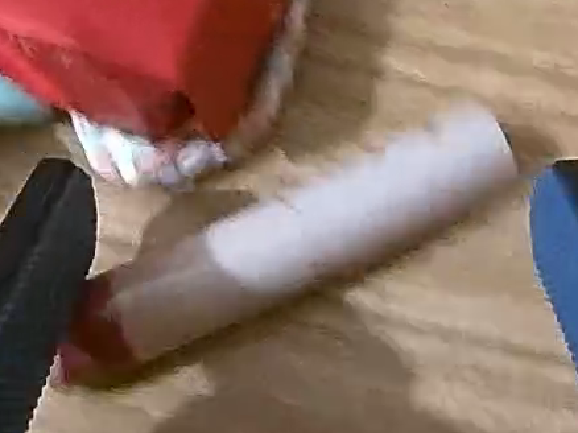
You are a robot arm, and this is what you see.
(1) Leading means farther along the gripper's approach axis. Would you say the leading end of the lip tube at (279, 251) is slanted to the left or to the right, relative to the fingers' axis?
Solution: right
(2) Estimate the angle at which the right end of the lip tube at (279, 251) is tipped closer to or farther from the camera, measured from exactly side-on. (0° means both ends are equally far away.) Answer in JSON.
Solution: {"direction": "farther", "degrees": 8}
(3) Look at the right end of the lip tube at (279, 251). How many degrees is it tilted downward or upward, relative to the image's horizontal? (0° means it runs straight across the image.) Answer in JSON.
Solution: {"direction": "up", "degrees": 26}
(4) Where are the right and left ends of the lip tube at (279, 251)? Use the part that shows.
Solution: (504, 133) and (47, 353)
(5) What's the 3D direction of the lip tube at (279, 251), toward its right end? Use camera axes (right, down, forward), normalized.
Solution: (0.89, -0.44, 0.15)
